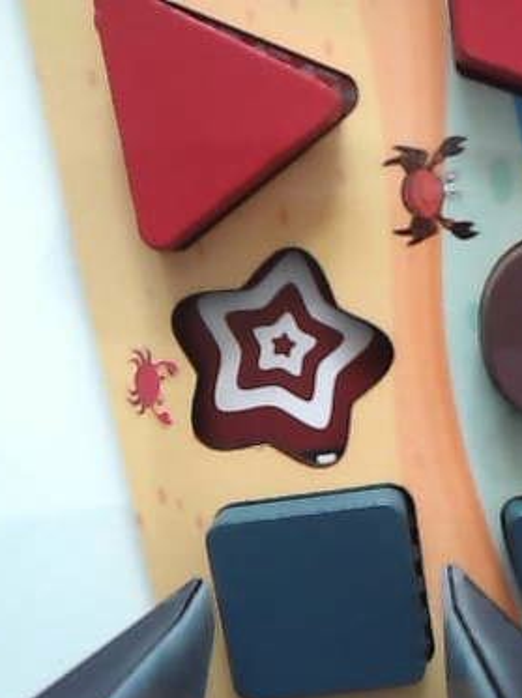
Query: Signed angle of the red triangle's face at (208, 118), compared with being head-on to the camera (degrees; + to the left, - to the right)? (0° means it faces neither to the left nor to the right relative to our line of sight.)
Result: 10
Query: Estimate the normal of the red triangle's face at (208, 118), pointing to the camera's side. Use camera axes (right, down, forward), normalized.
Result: [-0.12, 0.17, -0.98]
